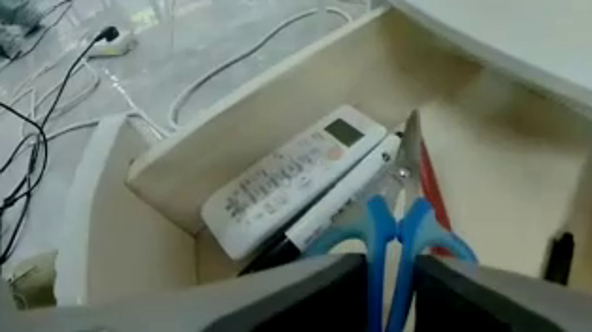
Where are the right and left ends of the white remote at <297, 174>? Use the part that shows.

<374, 114> and <215, 239>

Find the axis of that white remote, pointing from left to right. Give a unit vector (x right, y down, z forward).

(0.78, -0.59, 0.21)

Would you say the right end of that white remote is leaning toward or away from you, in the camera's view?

away

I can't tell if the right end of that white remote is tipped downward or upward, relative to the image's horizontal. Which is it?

up

